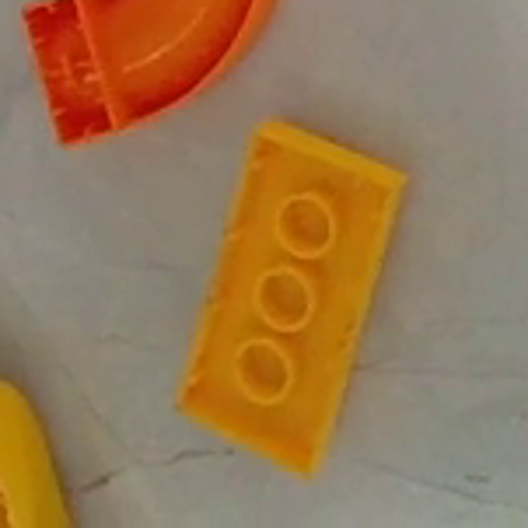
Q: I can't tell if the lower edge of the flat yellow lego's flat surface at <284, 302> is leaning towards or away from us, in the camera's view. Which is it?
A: Away
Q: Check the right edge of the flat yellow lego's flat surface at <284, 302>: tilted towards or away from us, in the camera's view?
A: Towards
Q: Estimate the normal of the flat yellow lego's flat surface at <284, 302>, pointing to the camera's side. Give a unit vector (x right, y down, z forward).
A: (-0.36, 0.27, -0.89)
